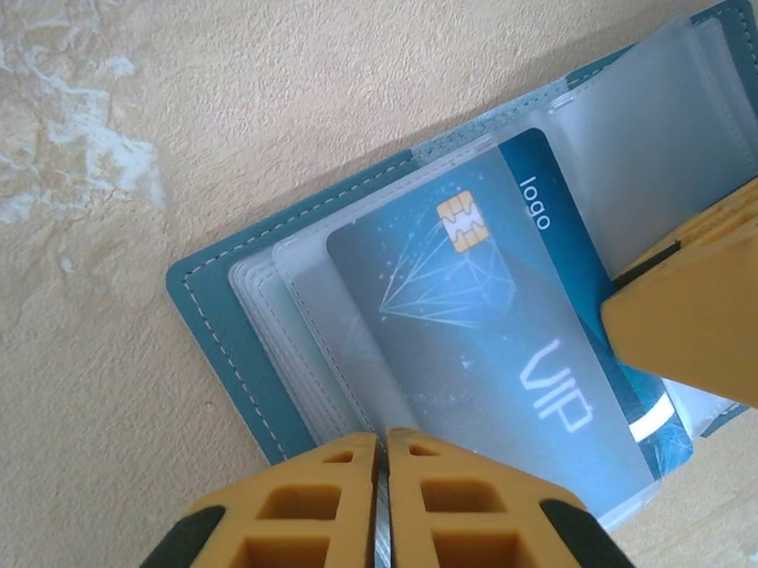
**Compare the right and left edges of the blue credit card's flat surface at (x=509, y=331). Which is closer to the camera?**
Left

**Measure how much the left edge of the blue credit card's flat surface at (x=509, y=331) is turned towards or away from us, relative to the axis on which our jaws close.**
Towards by 13°

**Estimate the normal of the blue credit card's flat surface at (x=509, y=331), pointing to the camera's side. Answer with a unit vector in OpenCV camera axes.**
[0.22, 0.05, -0.97]

